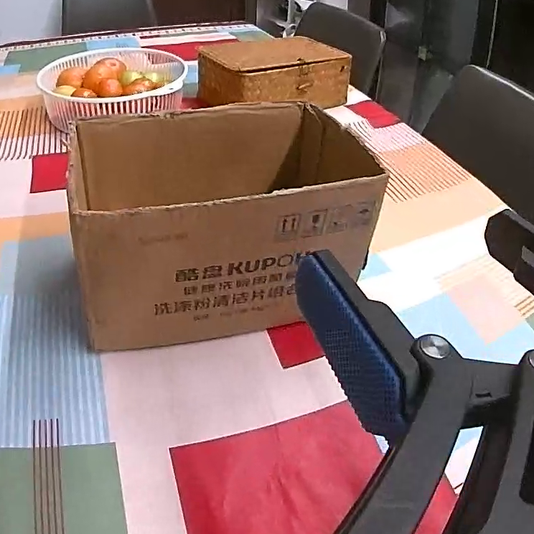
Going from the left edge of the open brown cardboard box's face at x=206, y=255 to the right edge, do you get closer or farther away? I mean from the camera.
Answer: Farther away
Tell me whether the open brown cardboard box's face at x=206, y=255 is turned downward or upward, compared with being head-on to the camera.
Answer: Down
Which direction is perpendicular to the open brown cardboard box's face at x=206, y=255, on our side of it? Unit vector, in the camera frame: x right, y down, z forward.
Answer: x=0.32, y=0.69, z=-0.65
